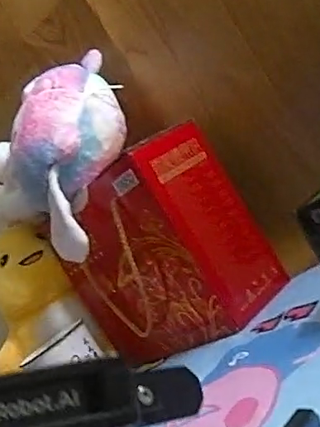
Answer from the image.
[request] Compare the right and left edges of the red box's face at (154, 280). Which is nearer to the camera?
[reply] right
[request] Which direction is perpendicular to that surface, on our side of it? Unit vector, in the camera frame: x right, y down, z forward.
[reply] (-0.61, 0.40, -0.69)
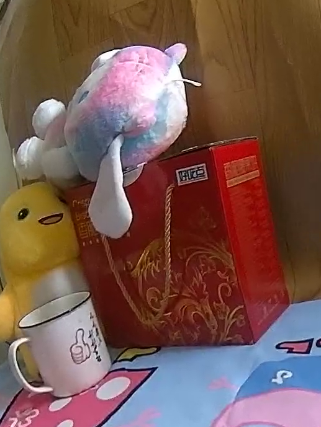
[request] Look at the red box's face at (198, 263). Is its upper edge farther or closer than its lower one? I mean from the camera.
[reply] closer
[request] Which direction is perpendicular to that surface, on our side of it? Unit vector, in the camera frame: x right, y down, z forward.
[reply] (-0.58, 0.22, -0.79)
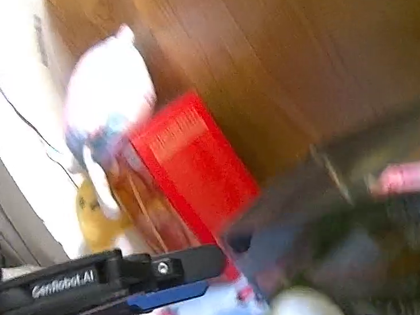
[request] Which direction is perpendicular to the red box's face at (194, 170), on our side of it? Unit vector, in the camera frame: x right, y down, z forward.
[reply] (0.36, -0.24, -0.90)
